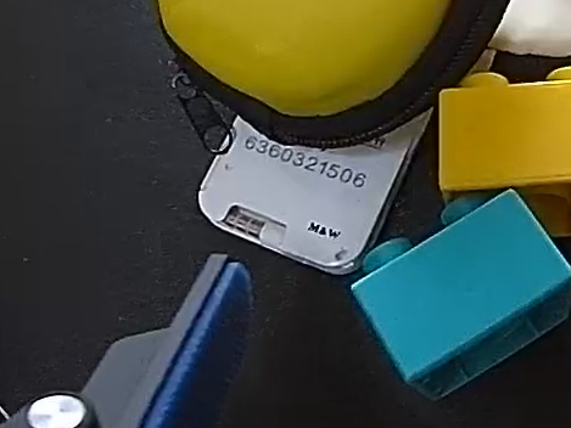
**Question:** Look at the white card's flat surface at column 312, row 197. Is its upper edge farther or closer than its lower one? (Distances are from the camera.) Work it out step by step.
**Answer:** Normal (right, down, forward): x=-0.31, y=-0.31, z=-0.90
Result: Farther.

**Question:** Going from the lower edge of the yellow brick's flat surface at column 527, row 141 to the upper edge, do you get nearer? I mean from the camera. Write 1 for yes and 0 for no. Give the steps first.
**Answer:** Normal (right, down, forward): x=-0.31, y=-0.32, z=-0.89
Result: 0

